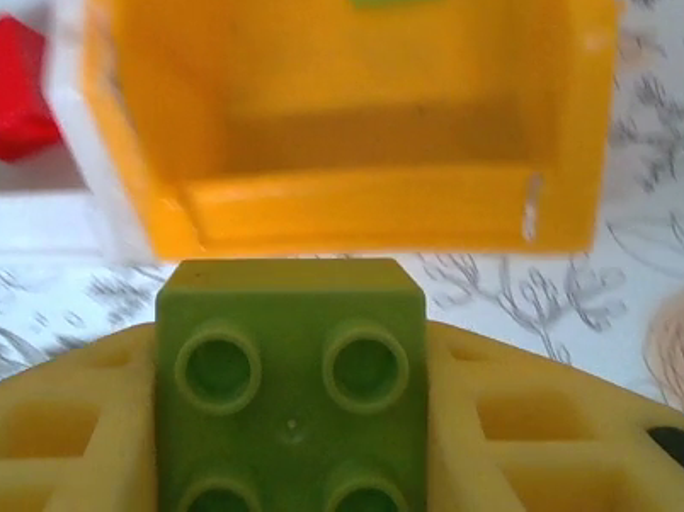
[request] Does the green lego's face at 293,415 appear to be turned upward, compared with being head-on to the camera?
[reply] No
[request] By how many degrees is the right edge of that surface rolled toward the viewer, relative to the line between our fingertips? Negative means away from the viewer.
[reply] 2
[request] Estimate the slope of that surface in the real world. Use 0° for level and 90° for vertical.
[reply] 18°
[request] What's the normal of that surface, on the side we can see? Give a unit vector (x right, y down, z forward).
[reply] (0.06, 0.19, -0.98)
